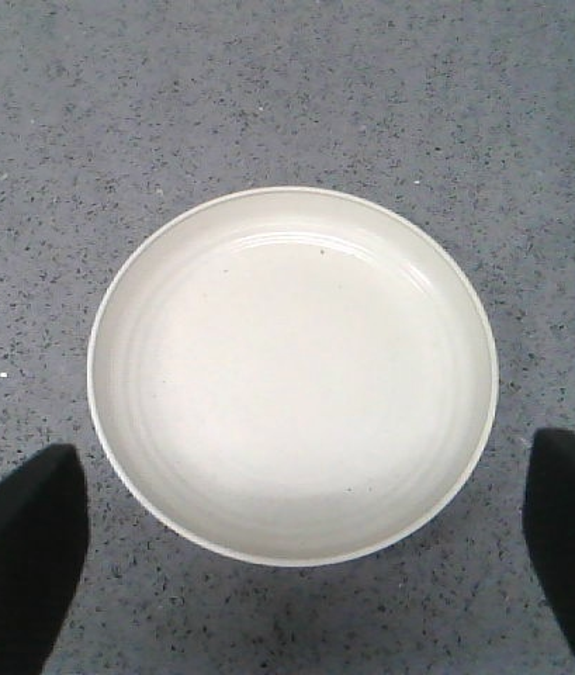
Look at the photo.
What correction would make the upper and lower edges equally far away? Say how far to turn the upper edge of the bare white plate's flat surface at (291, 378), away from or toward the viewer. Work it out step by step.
Normal (right, down, forward): x=0.03, y=-0.42, z=-0.91
Result: Turn it toward the viewer by 21 degrees
